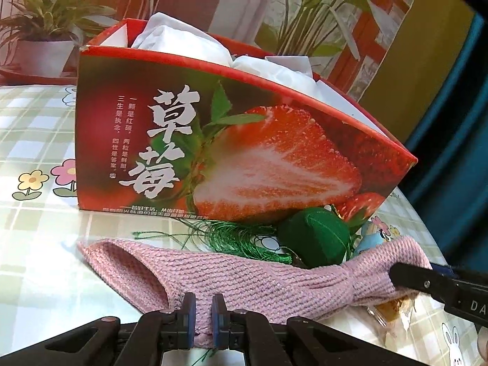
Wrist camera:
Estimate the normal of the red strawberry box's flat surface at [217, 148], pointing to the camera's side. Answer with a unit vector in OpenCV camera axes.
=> (0.24, 0.64, -0.73)
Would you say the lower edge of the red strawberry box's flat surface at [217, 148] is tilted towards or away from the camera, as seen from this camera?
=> Away
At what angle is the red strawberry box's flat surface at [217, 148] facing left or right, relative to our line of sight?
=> Right by 12 degrees
